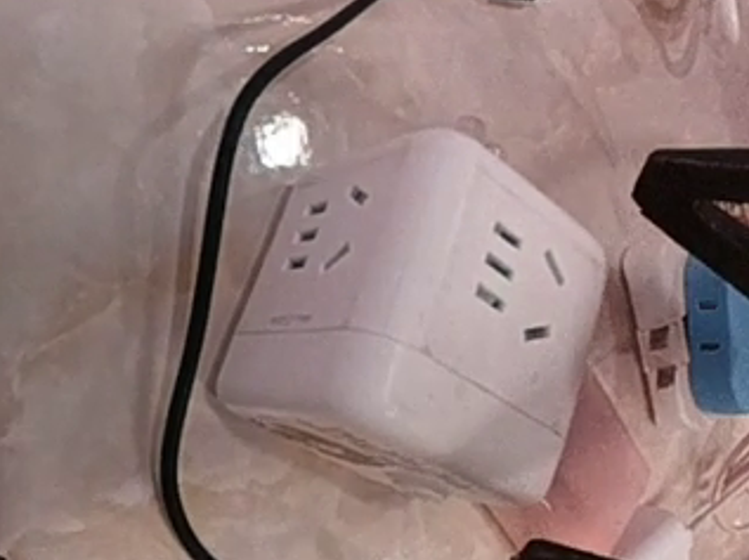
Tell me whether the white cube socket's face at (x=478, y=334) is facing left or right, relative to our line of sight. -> Right.
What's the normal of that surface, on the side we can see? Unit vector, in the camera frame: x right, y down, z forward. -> x=0.58, y=-0.09, z=-0.81
